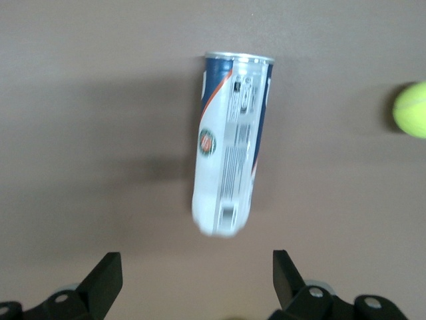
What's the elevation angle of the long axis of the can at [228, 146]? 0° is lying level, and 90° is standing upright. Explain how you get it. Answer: Ends: upper [237, 53]; lower [218, 236]
Axis, lower to upper (right, down, forward): (0.08, -0.92, -0.38)
Up: (-0.01, 0.35, -0.94)
Result: 2°
